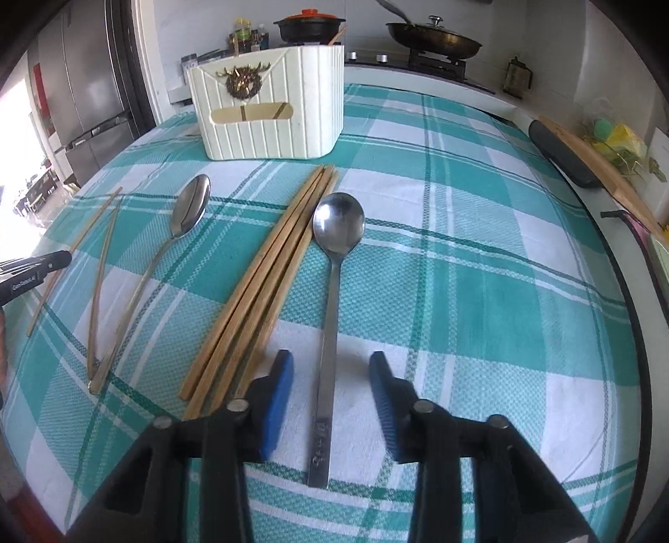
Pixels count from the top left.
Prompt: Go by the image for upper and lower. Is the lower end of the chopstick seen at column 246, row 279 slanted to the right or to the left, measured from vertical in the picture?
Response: to the left

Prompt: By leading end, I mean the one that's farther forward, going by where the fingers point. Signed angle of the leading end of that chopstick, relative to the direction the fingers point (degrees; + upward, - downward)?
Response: 41

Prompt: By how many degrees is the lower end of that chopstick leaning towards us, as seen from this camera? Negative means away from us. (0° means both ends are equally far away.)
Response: 35

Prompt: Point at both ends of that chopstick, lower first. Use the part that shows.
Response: column 182, row 399 and column 323, row 166

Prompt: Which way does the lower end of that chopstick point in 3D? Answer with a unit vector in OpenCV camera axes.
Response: (-0.30, 0.75, -0.59)

